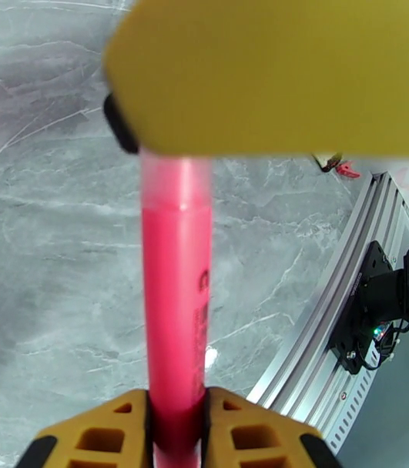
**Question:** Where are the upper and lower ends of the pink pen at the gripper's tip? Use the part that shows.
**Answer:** (177,149) and (176,467)

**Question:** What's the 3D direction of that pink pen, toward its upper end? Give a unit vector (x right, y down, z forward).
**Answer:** x=0.02, y=-0.97, z=-0.22

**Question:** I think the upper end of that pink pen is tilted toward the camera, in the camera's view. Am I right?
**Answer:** yes

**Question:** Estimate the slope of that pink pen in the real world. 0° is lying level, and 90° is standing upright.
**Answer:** 29°

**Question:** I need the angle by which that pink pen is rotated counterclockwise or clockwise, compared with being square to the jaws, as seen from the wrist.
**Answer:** 0°

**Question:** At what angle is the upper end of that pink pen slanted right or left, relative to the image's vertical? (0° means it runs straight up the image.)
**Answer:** 0°

